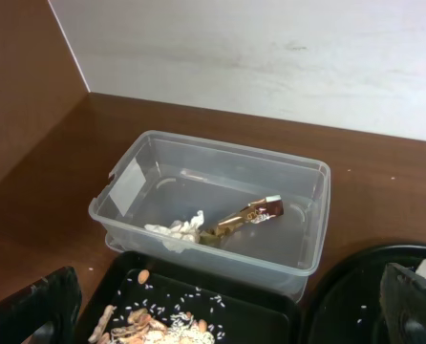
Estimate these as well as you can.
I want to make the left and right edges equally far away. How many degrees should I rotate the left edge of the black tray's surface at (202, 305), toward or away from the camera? turn it toward the camera by 8°
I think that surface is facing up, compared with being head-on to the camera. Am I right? yes
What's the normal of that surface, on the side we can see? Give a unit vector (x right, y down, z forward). (-0.10, -0.64, -0.76)
